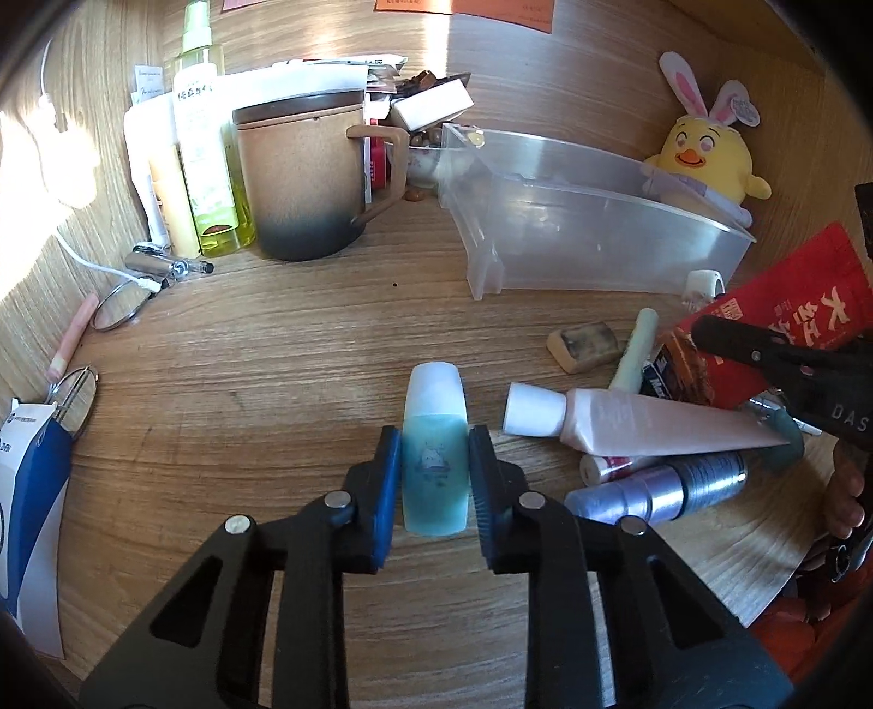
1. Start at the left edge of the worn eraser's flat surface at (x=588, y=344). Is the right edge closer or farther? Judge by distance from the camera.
farther
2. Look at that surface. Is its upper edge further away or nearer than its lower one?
further away
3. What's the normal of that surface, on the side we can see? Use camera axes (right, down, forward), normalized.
[0.07, -0.63, -0.77]
